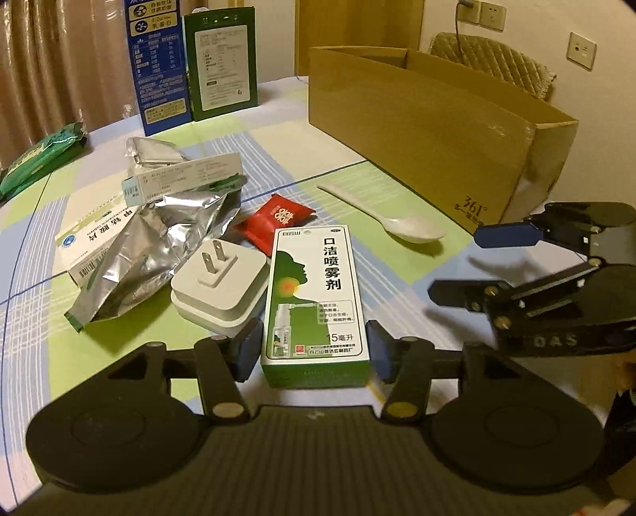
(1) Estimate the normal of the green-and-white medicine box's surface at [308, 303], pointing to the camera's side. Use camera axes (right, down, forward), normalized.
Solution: x=-0.07, y=-0.72, z=-0.69
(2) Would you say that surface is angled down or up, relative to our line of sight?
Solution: Up.
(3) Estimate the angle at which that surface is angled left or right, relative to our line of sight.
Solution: Left by 7°.
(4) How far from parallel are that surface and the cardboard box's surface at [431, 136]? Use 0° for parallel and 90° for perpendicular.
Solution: 89°.
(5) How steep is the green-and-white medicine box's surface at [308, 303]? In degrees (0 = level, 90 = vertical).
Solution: 7°.
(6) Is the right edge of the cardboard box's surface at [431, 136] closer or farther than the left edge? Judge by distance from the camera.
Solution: Closer.
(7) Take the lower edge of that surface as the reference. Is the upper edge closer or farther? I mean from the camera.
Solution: Closer.
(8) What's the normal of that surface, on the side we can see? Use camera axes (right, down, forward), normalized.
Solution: x=-0.84, y=0.40, z=-0.36
